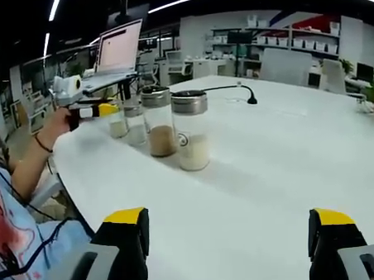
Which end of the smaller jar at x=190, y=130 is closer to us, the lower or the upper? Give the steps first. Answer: Ends: upper x=187, y=90; lower x=195, y=170
Axis, lower to upper (right, down, forward): [-0.11, -0.89, -0.44]
Result: the upper end
